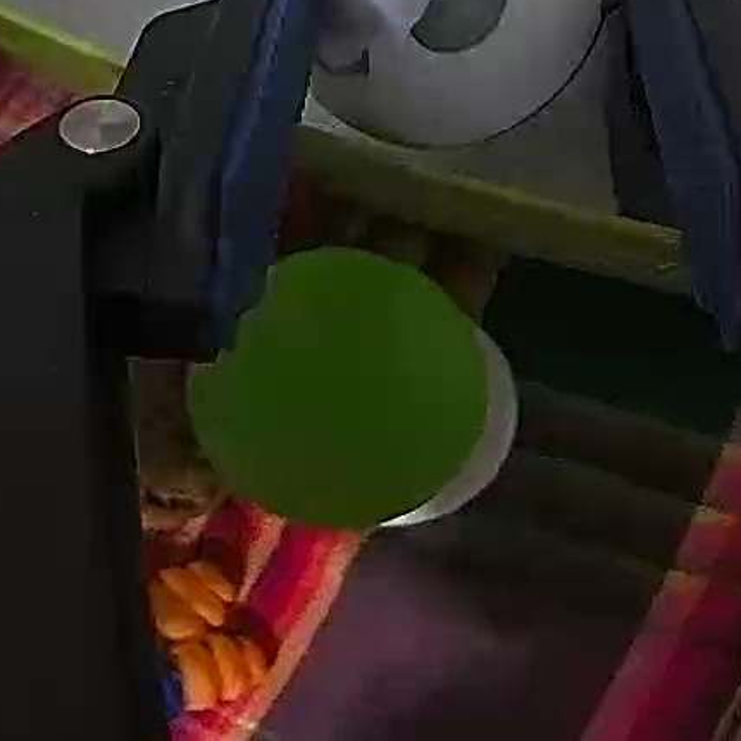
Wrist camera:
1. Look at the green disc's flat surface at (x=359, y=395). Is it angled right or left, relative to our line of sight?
Left
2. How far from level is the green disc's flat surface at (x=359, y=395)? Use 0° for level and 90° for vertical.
2 degrees
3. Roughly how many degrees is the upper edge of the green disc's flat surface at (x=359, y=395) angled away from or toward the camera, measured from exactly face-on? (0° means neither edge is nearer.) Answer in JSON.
{"direction": "away", "degrees": 5}
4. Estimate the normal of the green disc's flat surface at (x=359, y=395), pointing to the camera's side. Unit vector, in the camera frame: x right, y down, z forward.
x=-0.21, y=-0.11, z=-0.97
